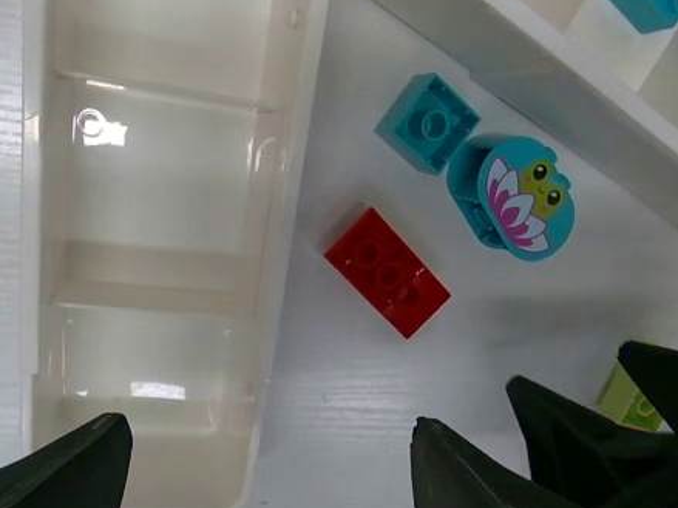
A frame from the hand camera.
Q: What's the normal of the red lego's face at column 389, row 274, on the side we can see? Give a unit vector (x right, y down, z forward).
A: [0.27, 0.18, -0.95]
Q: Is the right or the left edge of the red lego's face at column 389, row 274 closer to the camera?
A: Left
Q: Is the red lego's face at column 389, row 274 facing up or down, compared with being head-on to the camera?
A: Down
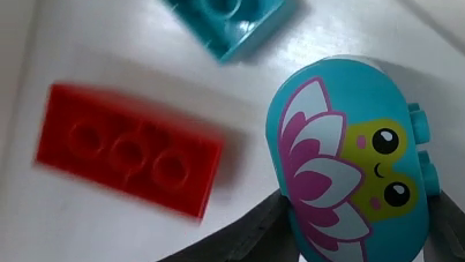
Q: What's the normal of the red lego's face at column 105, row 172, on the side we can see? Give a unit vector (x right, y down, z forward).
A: [-0.33, 0.14, -0.93]
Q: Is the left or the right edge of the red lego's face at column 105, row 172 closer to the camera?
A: Right
